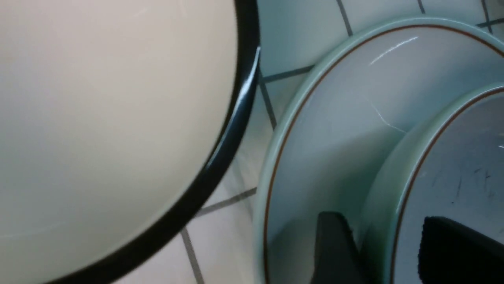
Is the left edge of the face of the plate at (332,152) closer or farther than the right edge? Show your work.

Normal (right, down, forward): (0.45, 0.03, -0.89)
Result: Closer.

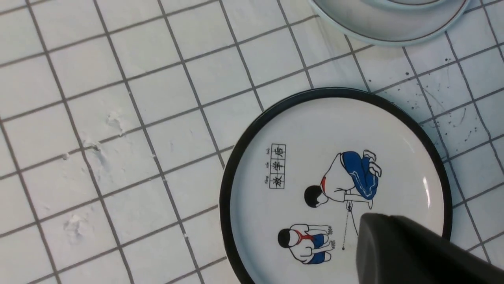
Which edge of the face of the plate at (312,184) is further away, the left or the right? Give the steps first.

Normal (right, down, forward): (0.15, -0.07, -0.99)
Result: Right.

